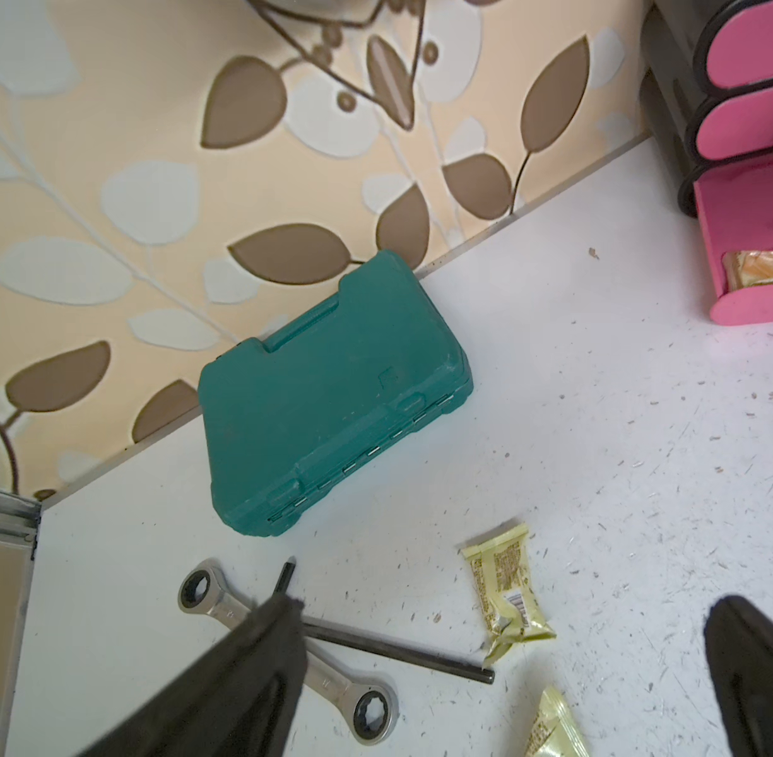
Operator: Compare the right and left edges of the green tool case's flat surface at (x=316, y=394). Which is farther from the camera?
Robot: the left edge
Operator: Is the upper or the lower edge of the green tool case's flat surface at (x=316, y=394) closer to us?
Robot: the lower edge
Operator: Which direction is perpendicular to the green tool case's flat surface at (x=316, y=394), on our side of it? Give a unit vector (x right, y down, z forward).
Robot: x=-0.45, y=-0.50, z=-0.74
